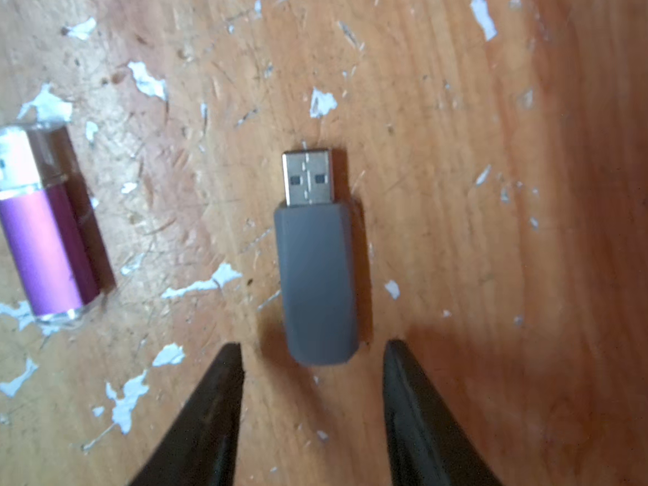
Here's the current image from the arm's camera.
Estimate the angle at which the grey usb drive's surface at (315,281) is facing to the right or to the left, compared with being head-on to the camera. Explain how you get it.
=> Normal (right, down, forward): [0.04, 0.36, -0.93]
Result: Right by 1°.
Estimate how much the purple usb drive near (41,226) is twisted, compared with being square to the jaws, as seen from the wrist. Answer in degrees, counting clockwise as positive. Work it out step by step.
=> Ends: upper (7,124); lower (74,324)
Axis, lower to upper (right, down, forward): [-0.25, -0.91, -0.32]
Fingers: [-0.01, -0.63, 0.78]
Result: -16
